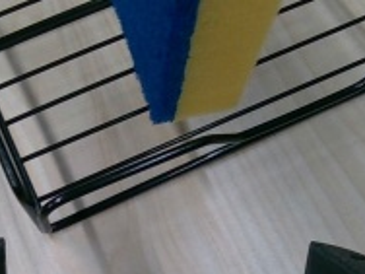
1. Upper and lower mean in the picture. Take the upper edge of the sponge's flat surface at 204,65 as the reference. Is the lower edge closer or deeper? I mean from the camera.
Deeper.
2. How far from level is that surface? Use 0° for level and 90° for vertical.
90 degrees.
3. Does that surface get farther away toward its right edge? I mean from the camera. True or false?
True.
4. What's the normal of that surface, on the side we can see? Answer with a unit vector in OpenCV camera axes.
(0.23, 0.85, -0.48)
